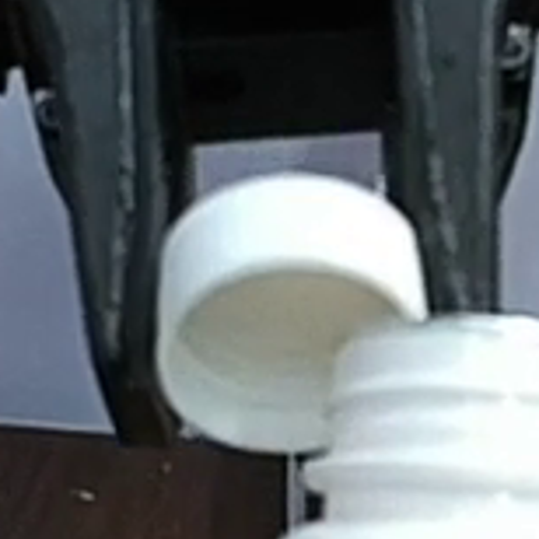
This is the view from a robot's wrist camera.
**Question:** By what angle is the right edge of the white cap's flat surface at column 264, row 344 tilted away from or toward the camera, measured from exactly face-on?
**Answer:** away from the camera by 3°

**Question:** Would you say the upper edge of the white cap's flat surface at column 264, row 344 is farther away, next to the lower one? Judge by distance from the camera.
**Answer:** no

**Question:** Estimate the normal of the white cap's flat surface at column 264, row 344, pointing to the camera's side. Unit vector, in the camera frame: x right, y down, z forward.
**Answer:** [0.03, 0.66, -0.75]

